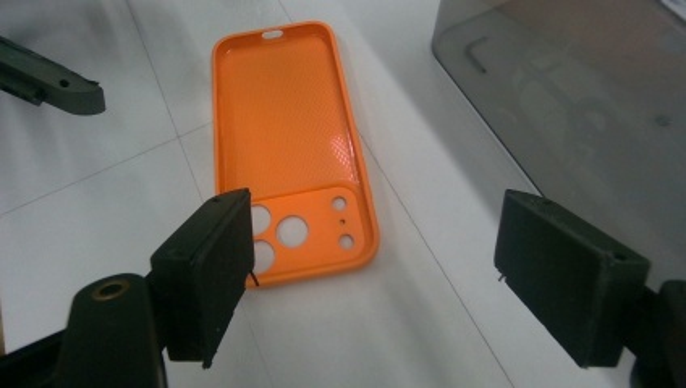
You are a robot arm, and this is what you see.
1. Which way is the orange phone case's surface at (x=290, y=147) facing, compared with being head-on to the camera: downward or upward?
upward
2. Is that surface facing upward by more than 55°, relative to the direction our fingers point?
no
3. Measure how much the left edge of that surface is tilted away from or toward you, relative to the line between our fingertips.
4° away from me
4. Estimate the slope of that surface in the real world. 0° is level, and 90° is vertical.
1°
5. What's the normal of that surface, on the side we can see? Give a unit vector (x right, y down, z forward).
[-0.06, -0.36, -0.93]
